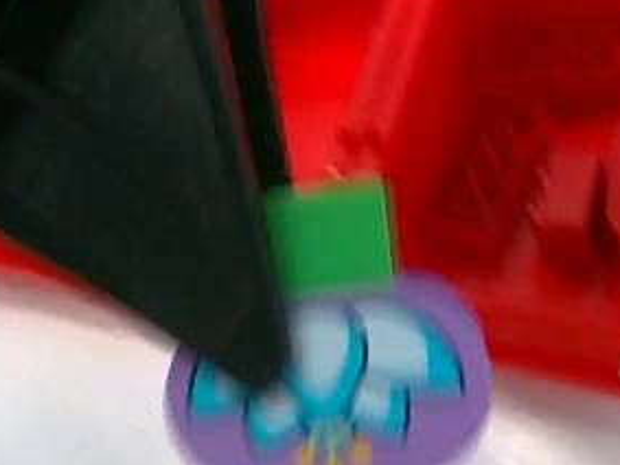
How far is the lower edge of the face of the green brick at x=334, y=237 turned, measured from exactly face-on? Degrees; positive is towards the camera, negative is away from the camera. -2
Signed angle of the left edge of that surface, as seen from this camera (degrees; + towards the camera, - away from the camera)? -3
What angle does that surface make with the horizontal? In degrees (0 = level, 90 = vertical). 32°
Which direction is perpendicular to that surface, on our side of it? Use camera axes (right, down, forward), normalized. [-0.09, 0.03, -1.00]
